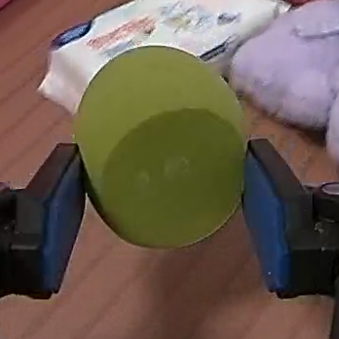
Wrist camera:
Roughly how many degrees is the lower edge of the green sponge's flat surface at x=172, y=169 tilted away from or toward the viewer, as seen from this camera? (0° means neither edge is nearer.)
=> away by 23 deg
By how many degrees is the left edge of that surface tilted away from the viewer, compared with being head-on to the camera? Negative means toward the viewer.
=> -13
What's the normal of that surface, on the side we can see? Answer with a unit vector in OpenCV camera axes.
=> [0.21, 0.39, -0.90]
